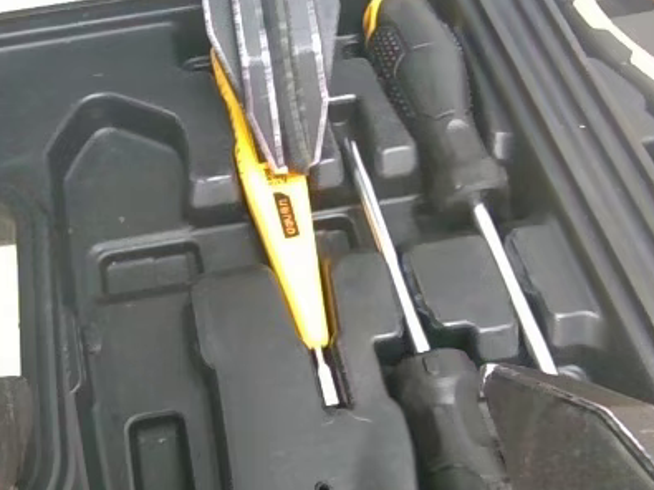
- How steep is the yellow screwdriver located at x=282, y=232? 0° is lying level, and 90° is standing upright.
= 4°
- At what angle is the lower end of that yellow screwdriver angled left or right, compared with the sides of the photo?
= right by 21°
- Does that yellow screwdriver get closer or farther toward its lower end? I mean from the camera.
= closer
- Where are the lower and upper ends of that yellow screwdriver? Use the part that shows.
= x=346, y=402 and x=214, y=54
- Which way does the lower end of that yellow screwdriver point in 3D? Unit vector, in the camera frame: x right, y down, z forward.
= x=0.34, y=0.83, z=-0.44
